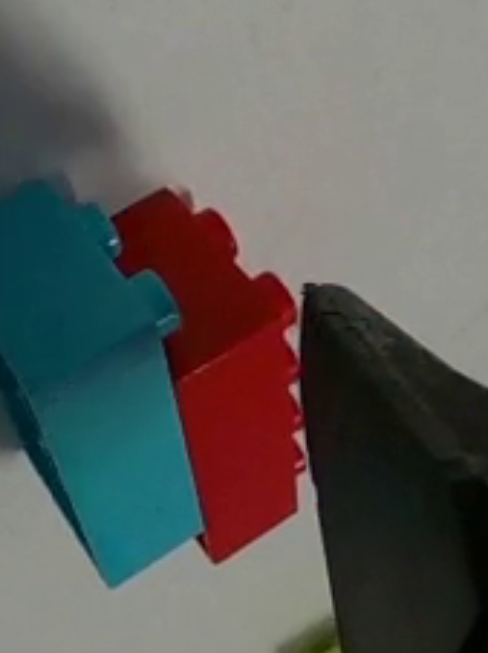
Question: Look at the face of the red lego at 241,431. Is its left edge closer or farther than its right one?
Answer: Closer

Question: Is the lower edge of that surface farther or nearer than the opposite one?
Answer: Farther

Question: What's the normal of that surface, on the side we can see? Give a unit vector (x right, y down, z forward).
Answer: (0.56, 0.62, -0.56)

